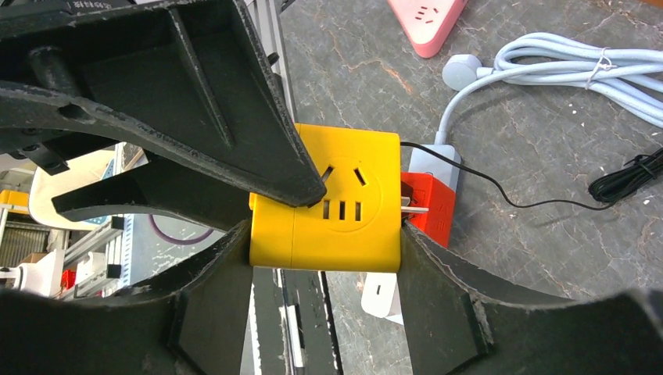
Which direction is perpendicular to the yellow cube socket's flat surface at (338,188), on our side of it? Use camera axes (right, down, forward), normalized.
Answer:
x=0.16, y=-0.18, z=-0.97
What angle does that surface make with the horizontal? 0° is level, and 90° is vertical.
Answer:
45°
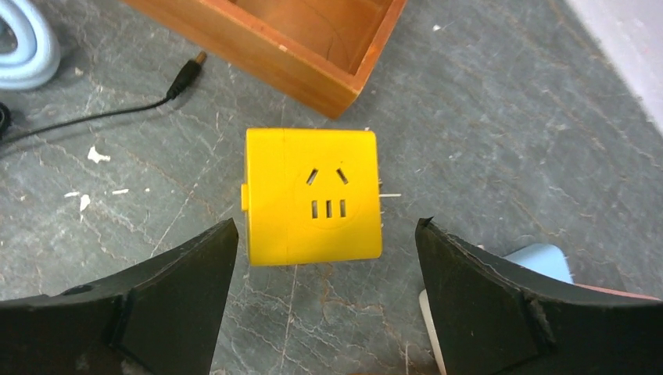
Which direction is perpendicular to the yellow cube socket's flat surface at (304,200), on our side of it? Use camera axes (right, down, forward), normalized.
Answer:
x=0.26, y=-0.11, z=-0.96
